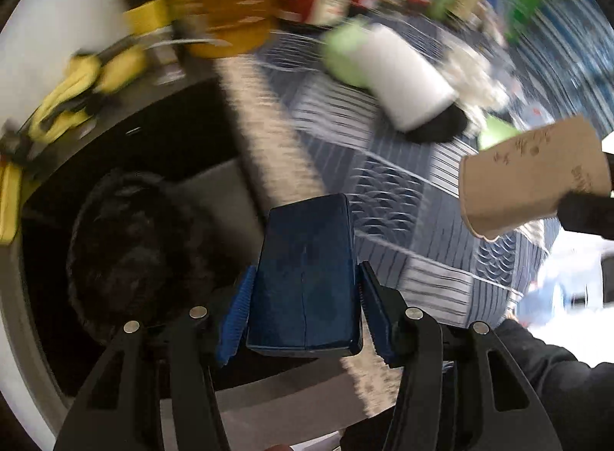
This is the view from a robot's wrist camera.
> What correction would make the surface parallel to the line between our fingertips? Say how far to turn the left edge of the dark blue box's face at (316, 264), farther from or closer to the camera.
turn it 17° closer to the camera
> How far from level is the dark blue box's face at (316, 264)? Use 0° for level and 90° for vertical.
37°
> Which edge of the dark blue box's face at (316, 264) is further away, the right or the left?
the left edge
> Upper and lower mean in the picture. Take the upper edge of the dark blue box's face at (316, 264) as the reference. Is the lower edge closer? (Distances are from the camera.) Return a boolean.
true
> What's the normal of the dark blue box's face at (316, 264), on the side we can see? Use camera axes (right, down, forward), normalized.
(-0.28, -0.63, -0.73)
